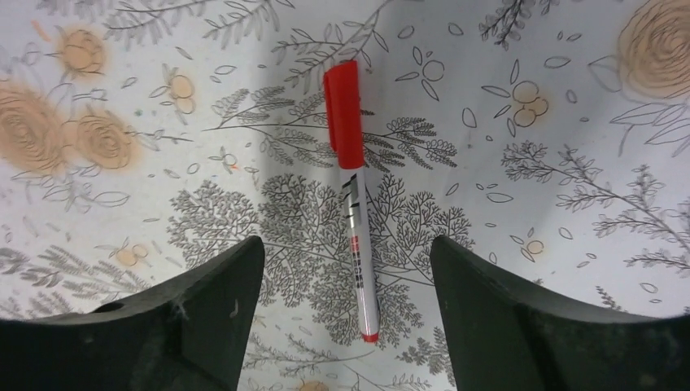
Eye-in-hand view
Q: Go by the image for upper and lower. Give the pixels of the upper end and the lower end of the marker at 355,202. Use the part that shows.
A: 339,62 and 371,342
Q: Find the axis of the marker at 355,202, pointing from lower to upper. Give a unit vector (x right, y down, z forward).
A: x=-0.11, y=-0.89, z=-0.44
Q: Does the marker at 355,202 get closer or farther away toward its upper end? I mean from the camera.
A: Closer.
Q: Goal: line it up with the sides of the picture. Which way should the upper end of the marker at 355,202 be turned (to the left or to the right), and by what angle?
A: Turn it right by 7 degrees.
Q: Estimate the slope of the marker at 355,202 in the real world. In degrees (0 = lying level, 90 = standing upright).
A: 2 degrees.
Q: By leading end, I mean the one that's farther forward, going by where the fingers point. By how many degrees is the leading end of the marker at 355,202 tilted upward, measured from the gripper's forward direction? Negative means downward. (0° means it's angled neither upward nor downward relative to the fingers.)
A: 67
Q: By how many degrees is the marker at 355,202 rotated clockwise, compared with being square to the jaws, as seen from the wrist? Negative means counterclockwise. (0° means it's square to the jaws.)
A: -6
